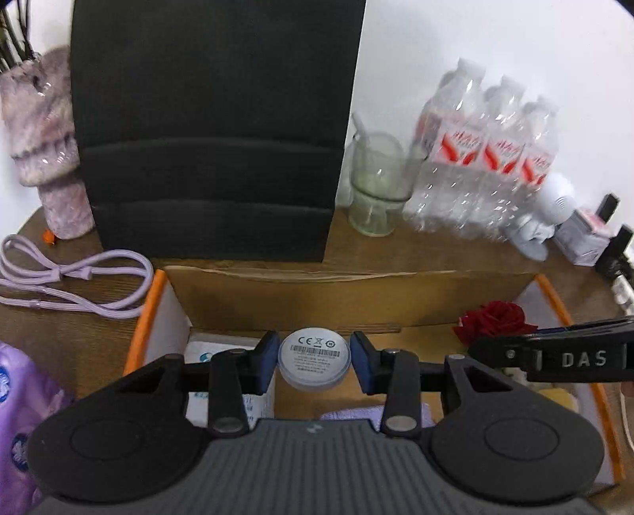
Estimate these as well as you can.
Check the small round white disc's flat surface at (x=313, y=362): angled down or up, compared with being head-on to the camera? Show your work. Normal (right, down, forward): x=0.00, y=-0.71, z=-0.70
Result: Up.
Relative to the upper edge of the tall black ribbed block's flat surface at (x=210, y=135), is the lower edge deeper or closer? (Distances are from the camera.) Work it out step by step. Normal (right, down, forward): x=0.05, y=0.65, z=-0.76
Result: Deeper.
